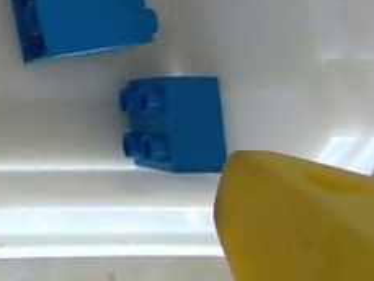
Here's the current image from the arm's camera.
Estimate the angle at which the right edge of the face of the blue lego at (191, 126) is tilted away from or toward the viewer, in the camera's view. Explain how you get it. Normal (right, down, forward): [0.44, 0.02, -0.90]
Result: 27 degrees away from the viewer.
